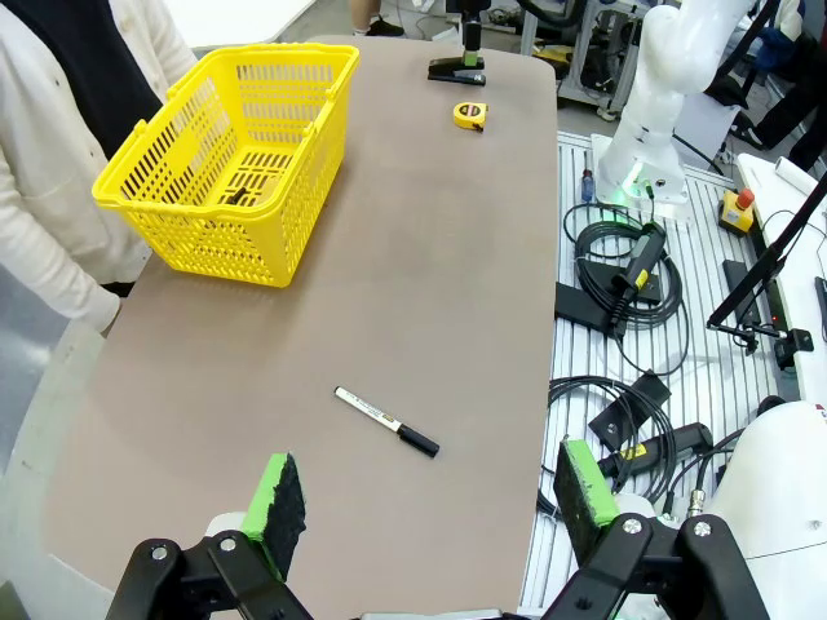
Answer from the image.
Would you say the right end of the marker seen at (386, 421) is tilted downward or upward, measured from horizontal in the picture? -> down
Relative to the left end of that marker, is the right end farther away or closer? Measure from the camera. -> closer
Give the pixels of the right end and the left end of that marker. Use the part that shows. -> (437, 452) and (336, 388)
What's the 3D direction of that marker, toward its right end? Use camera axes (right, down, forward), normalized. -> x=0.83, y=0.45, z=-0.33
